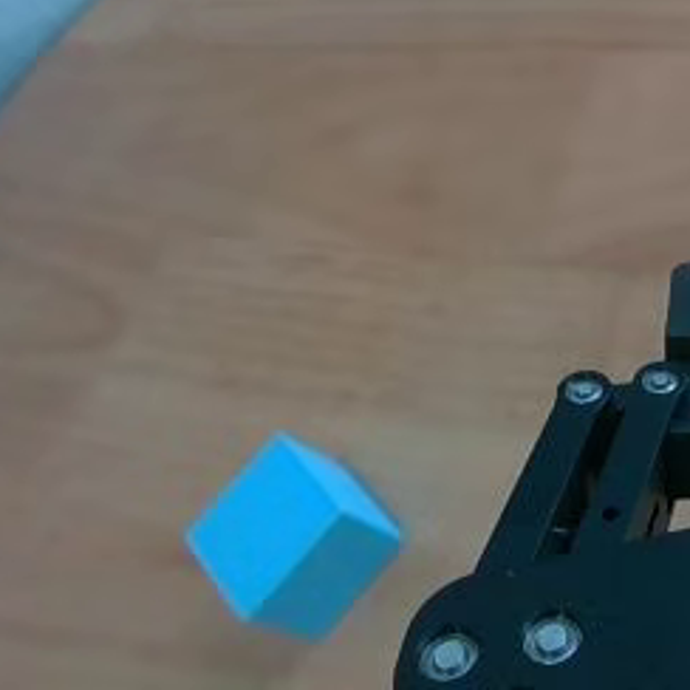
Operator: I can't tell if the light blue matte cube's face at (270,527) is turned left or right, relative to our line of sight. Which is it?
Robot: Left
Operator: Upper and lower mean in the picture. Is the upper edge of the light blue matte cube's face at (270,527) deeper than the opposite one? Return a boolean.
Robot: True
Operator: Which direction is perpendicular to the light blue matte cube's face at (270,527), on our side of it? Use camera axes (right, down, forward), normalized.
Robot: (-0.51, -0.38, -0.77)
